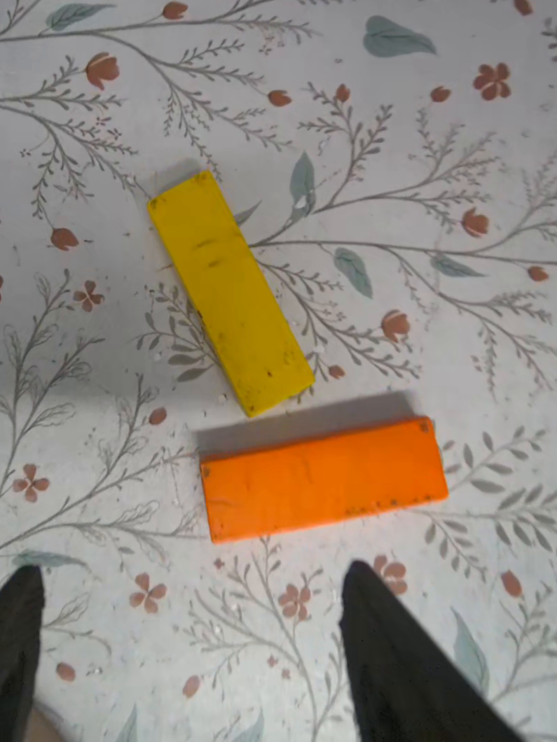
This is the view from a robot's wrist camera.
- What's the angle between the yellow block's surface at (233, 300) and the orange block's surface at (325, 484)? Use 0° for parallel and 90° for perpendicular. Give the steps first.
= Normal (right, down, forward): x=0.14, y=-0.02, z=-0.99
Other normal: x=0.14, y=-0.02, z=-0.99
Result: 0°
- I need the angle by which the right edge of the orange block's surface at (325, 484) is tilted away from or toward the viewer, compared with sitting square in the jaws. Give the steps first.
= Normal (right, down, forward): x=0.14, y=-0.02, z=-0.99
Line between the fingertips: x=0.98, y=-0.01, z=0.18
Result: 3° toward the viewer
